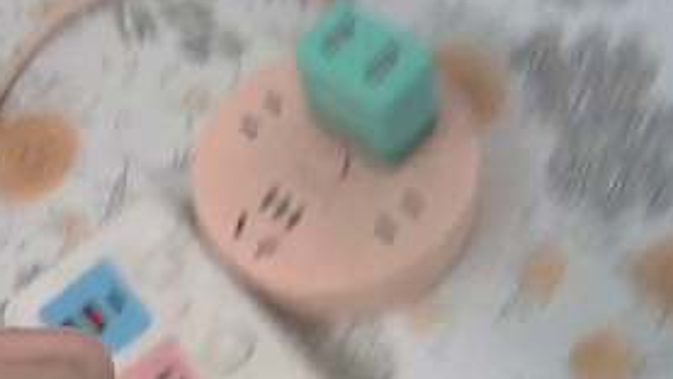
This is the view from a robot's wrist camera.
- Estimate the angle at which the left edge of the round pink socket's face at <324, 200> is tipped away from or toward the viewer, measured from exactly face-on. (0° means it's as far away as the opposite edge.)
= 7 deg away from the viewer
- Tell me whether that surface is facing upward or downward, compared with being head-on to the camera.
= upward
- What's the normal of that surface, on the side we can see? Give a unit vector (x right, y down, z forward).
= x=-0.10, y=-0.44, z=-0.89
